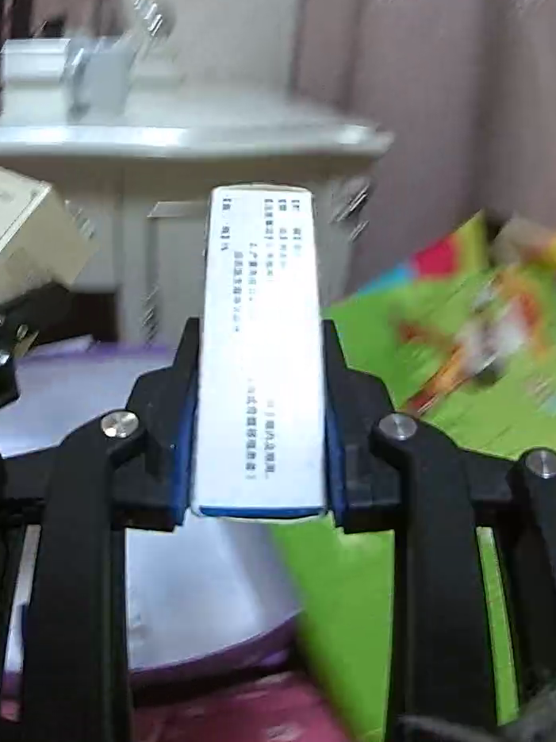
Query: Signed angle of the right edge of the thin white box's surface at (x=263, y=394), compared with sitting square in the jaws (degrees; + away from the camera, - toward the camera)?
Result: 2
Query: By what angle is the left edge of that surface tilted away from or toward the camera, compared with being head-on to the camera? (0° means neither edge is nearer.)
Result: 3° toward
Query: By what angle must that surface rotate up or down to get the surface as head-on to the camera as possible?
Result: Turn it 18° down
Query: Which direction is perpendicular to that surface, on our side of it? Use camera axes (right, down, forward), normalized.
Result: x=0.07, y=-0.36, z=-0.93
